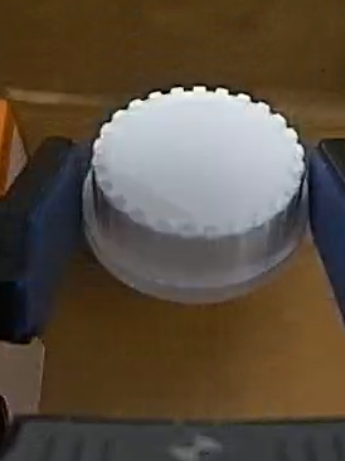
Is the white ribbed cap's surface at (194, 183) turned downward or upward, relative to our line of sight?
Up
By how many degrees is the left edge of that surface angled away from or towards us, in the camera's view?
0°
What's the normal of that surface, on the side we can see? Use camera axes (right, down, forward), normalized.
[-0.02, -0.66, -0.75]
